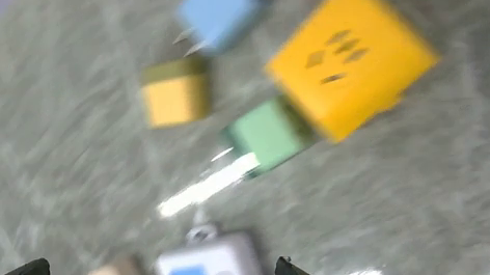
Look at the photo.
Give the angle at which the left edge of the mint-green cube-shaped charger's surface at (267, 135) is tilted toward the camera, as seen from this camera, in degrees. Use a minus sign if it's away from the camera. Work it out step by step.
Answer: Normal (right, down, forward): [-0.31, 0.09, -0.95]
Result: -15
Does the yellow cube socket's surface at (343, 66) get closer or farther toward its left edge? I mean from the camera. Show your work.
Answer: Normal (right, down, forward): [-0.39, 0.14, -0.91]
Result: Farther.
